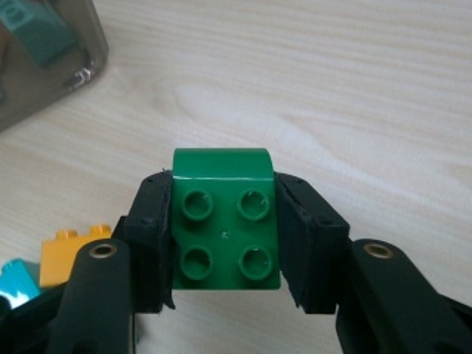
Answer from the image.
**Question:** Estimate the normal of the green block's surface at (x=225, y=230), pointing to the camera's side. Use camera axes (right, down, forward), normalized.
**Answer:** x=0.14, y=-0.11, z=-0.98

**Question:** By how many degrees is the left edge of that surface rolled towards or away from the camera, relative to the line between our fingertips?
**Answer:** 0 degrees

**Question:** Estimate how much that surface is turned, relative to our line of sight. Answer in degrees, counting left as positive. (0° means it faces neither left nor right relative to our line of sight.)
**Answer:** -6

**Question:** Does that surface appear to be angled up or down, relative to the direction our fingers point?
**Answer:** up

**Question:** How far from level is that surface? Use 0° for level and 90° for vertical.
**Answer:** 17 degrees

